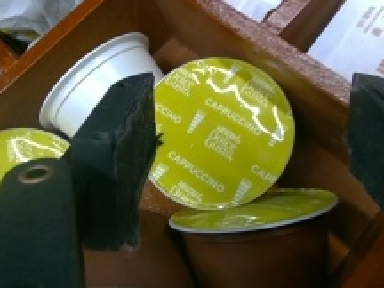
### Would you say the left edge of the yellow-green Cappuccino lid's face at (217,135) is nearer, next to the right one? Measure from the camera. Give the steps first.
Normal (right, down, forward): (-0.20, -0.28, -0.94)
Result: No.

